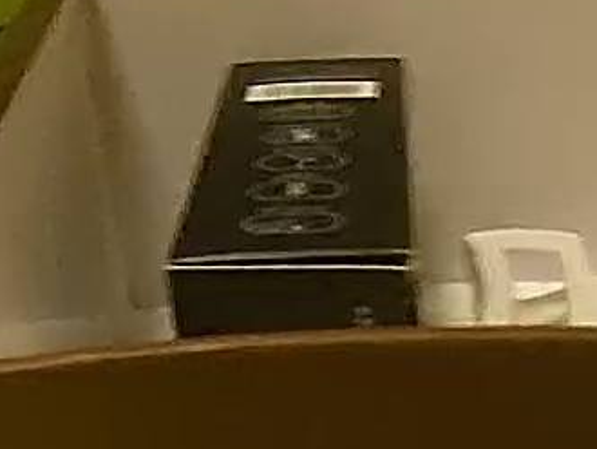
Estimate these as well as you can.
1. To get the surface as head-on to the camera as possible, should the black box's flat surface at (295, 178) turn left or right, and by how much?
Turn it 5 degrees right
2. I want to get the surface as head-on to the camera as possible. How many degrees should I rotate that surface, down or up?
Turn it 68 degrees down
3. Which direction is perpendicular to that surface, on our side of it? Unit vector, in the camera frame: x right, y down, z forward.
[-0.03, -0.91, -0.41]
